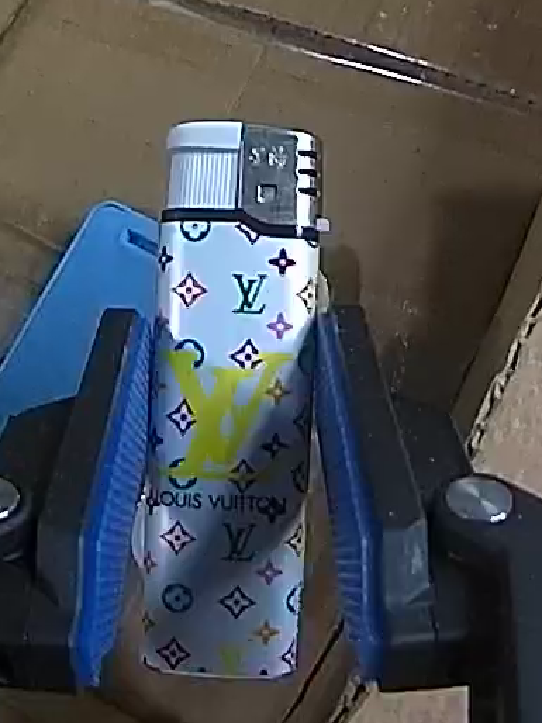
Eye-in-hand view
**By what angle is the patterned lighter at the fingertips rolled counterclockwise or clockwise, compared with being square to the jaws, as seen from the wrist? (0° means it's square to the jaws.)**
3° CW

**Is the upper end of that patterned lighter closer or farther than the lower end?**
closer

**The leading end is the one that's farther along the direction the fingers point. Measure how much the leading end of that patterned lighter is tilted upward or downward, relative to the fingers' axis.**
66° up

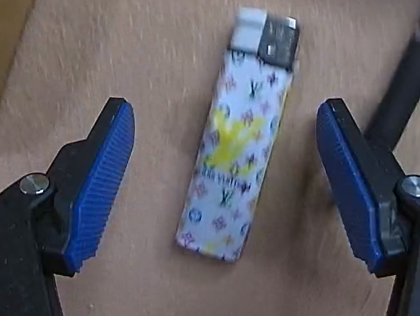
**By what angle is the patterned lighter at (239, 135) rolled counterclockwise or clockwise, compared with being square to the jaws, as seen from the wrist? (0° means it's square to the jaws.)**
14° CW

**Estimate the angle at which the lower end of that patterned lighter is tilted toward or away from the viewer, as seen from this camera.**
8° away

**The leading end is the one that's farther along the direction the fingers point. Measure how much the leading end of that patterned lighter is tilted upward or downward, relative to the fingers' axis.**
64° up

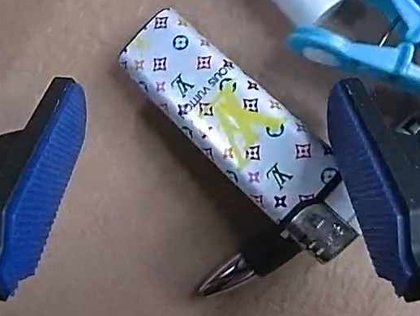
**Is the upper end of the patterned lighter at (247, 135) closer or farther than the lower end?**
farther

